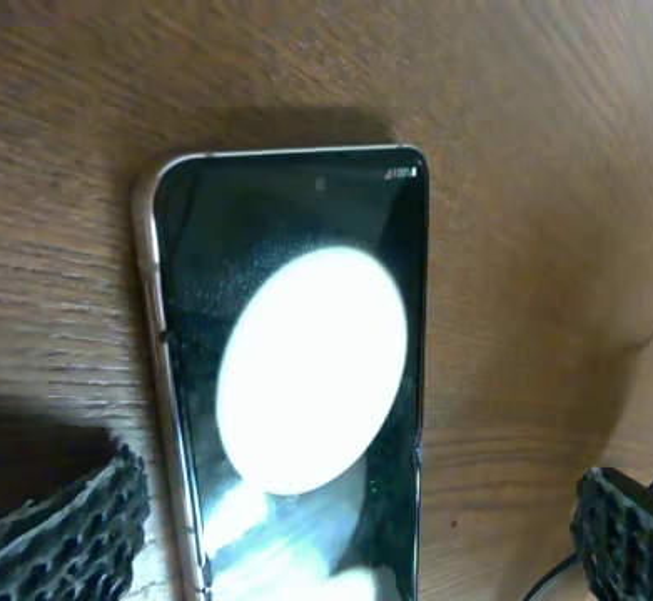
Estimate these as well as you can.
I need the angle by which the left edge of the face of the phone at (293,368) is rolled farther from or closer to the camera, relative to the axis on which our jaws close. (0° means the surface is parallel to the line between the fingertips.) 45 degrees closer.
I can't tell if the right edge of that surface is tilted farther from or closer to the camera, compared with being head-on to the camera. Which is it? Farther.
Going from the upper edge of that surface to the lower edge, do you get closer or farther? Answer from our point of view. Farther.
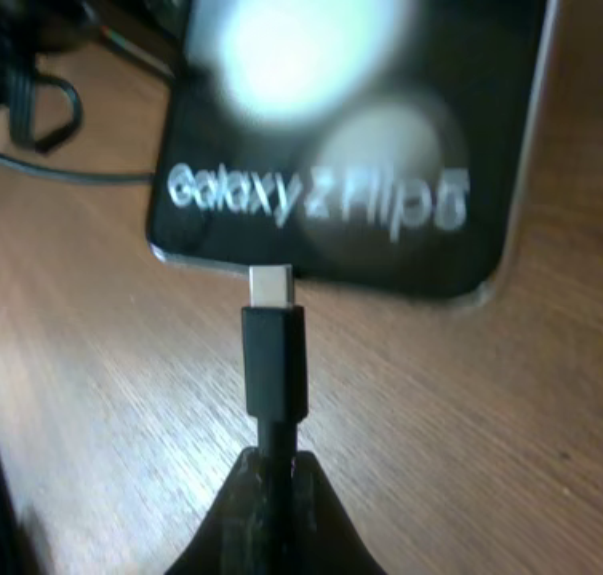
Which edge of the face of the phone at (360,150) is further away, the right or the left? Left.
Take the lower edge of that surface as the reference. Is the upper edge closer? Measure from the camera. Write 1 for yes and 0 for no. 0
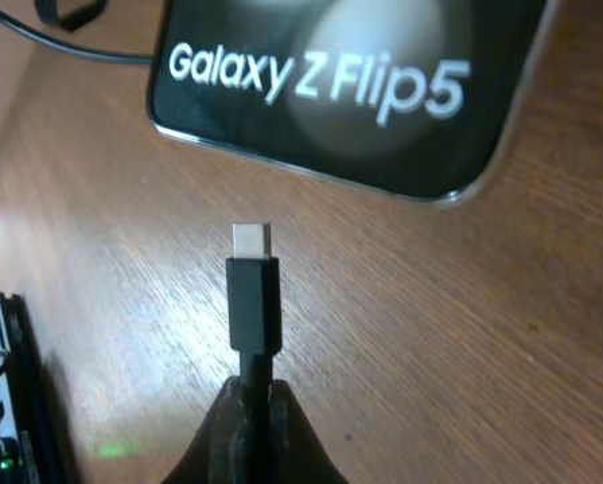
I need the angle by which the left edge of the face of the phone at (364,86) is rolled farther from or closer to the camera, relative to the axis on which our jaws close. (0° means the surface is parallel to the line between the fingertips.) 32 degrees farther.
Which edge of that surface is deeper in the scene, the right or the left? Left.
